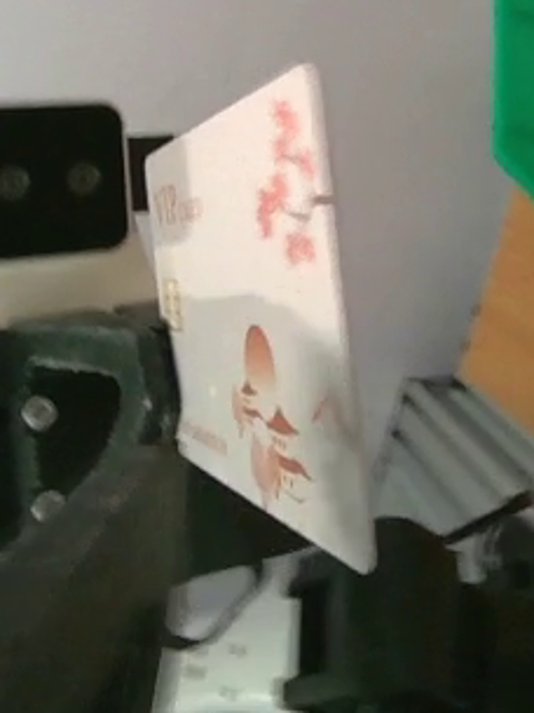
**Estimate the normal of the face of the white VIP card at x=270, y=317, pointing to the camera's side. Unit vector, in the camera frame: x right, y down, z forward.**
x=-0.94, y=0.14, z=-0.31

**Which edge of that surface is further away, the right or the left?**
left

